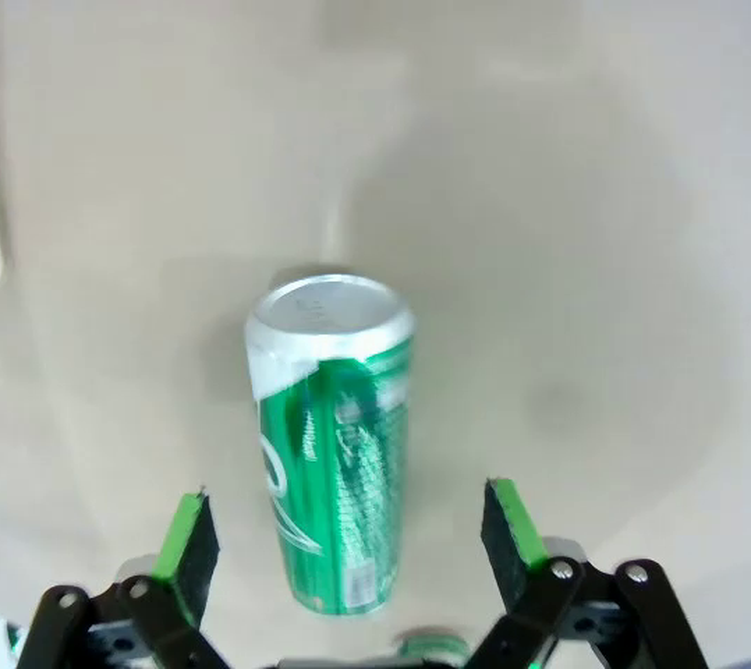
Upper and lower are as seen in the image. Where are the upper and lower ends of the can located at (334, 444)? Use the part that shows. (324, 275) and (346, 614)
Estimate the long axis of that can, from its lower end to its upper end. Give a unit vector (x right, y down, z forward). (-0.01, -0.93, -0.37)
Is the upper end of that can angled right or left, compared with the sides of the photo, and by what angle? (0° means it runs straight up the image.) 4° left.
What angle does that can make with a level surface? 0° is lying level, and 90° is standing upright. 5°.
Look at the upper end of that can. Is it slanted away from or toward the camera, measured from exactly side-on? Toward.
